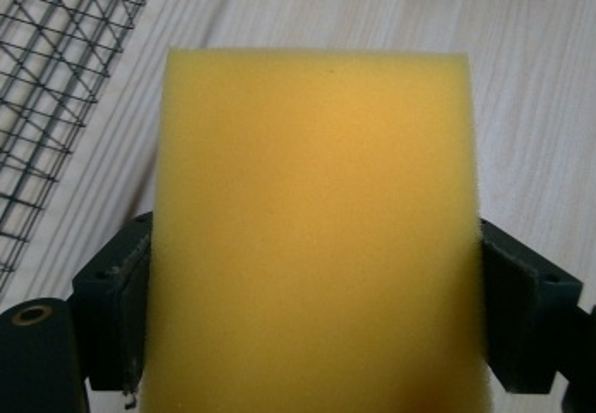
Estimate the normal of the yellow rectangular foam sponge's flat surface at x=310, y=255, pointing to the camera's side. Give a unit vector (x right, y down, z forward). x=0.09, y=-0.13, z=-0.99
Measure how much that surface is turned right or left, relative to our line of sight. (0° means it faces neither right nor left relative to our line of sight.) Right by 7 deg.
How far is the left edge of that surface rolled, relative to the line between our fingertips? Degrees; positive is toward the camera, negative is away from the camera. 1
